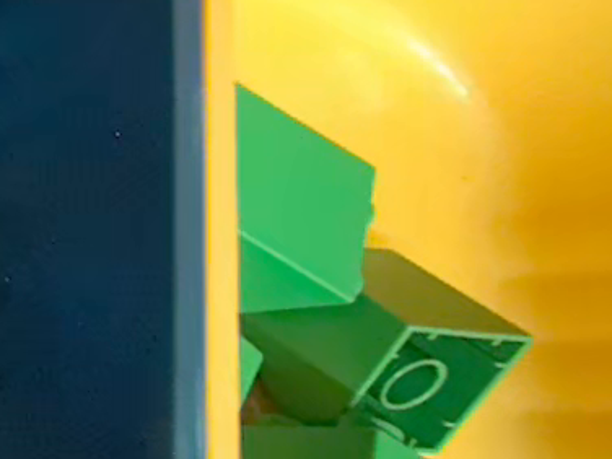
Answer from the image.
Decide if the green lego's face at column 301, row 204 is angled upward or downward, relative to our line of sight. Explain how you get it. Normal (right, down, forward): (0.78, -0.19, -0.60)
Result: Upward.
